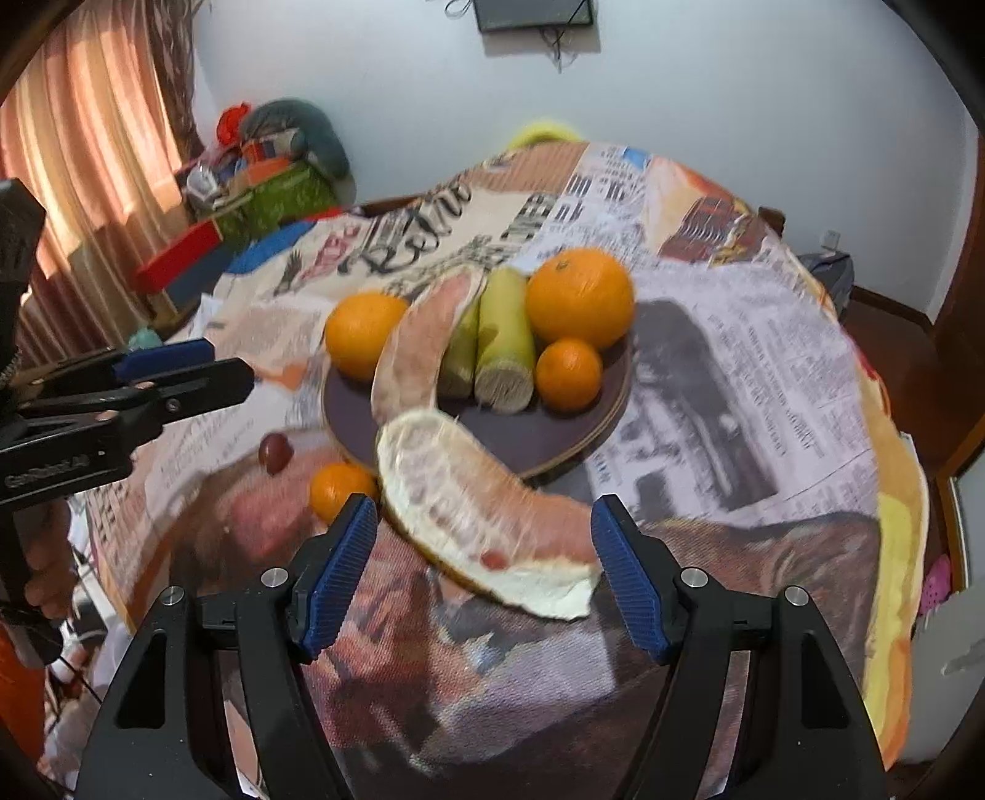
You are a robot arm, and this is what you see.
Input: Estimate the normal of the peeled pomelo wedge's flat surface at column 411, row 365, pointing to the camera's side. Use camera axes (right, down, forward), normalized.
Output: (-0.31, -0.04, -0.95)
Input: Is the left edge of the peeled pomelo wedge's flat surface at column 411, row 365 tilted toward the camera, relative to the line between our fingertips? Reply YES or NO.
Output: NO
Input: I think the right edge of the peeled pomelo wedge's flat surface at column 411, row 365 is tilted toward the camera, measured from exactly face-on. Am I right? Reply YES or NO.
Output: YES
